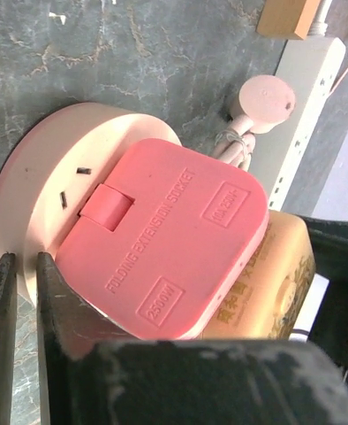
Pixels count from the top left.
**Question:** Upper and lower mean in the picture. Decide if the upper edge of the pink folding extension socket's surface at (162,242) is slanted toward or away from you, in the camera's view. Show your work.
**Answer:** Normal (right, down, forward): (-0.03, -0.37, -0.93)
Result: Away from me

